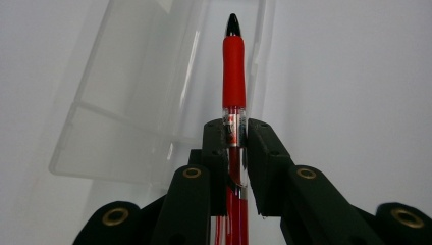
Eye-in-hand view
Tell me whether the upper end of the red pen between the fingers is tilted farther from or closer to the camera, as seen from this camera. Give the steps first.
Ends: upper (231, 13); lower (240, 244)
Axis, lower to upper (right, down, forward): (-0.02, -0.98, 0.18)
Result: farther
